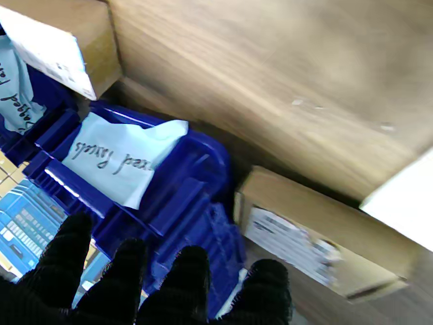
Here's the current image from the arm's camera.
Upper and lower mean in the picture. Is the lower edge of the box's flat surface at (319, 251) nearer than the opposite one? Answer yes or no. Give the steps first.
Normal (right, down, forward): [-0.52, 0.71, -0.47]
Result: No
